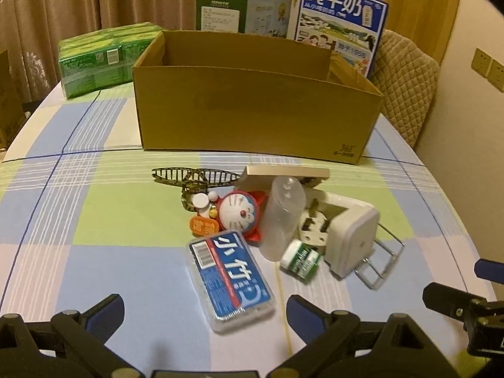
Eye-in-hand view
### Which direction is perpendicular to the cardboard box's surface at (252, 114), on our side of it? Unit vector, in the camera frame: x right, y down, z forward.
x=0.09, y=0.73, z=-0.67

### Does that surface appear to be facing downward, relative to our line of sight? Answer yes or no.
Yes

